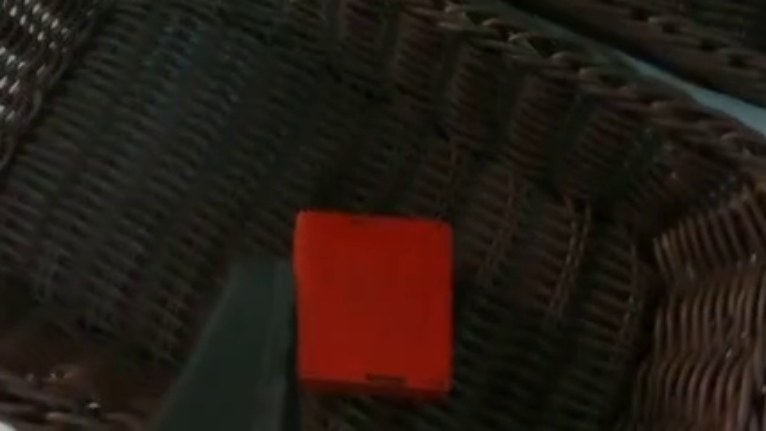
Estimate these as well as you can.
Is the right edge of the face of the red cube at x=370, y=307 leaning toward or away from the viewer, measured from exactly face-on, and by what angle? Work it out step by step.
Normal (right, down, forward): (0.04, -0.23, -0.97)
Result: Away by 2°.
